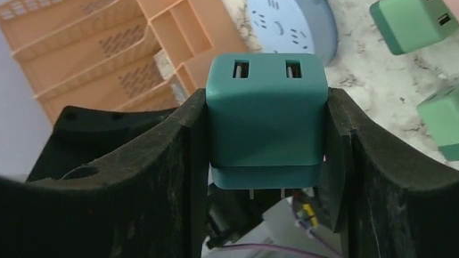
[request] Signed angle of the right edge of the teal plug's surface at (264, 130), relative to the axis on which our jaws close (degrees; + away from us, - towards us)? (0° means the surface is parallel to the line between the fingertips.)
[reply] 3
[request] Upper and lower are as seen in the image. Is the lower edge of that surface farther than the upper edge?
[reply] yep
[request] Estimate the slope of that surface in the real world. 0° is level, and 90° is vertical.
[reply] 59°
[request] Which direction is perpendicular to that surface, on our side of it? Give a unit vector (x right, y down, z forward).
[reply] x=-0.07, y=0.48, z=-0.87
